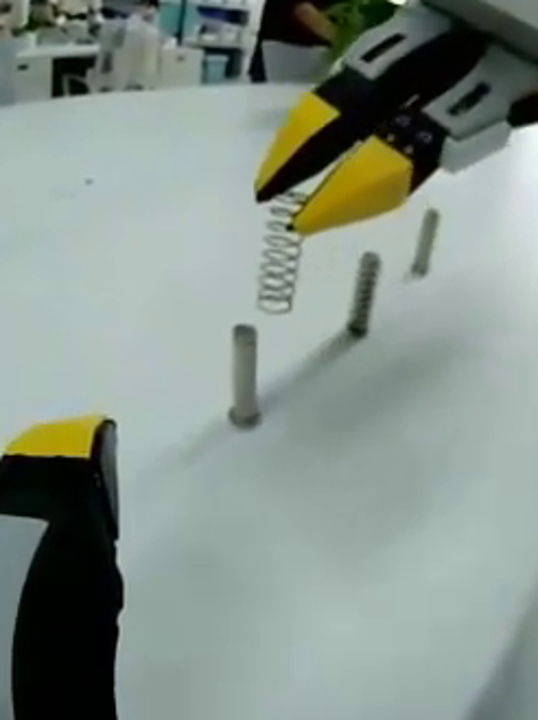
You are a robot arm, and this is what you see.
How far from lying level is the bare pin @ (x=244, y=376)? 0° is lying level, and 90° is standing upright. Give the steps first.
Ends: upper (x=245, y=324); lower (x=244, y=427)
Axis, lower to upper (right, down, forward): x=0.05, y=-0.75, z=-0.65
Up: x=0.04, y=-0.76, z=-0.64
Result: 89°
